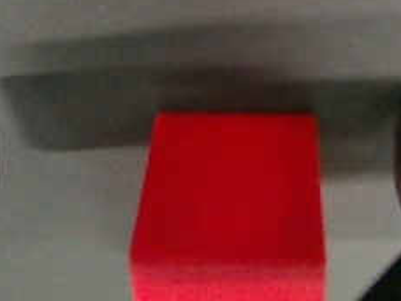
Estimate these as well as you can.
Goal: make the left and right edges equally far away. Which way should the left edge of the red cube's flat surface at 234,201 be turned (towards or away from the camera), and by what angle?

turn it 2° towards the camera

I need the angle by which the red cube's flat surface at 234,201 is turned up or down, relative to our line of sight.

36° up

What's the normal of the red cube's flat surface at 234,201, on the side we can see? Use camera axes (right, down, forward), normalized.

(-0.06, -0.64, -0.77)

